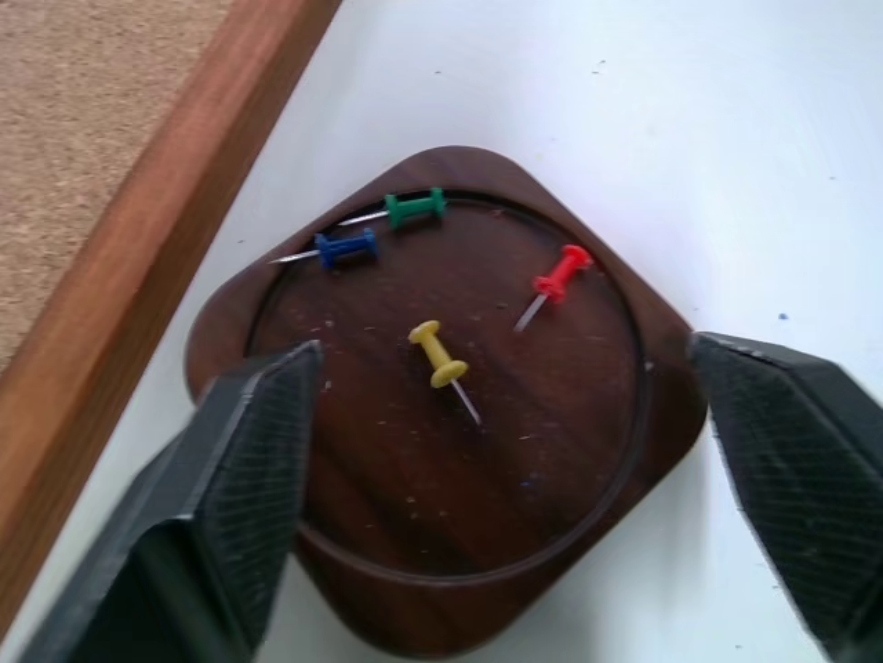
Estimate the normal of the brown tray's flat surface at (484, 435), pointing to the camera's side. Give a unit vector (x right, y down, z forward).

(-0.01, -0.37, -0.93)

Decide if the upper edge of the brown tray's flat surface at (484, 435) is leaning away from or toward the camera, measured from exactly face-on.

Away.

